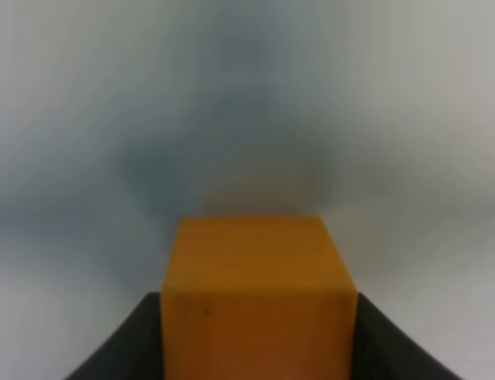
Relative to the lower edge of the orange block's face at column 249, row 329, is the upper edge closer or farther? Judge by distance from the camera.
Closer
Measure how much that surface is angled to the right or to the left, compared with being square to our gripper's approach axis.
4 degrees right
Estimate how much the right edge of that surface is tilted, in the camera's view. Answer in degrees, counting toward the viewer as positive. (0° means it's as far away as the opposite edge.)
-5
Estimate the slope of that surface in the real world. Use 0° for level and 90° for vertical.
13 degrees
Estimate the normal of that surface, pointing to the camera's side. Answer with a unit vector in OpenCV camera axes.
x=0.08, y=0.12, z=-0.99
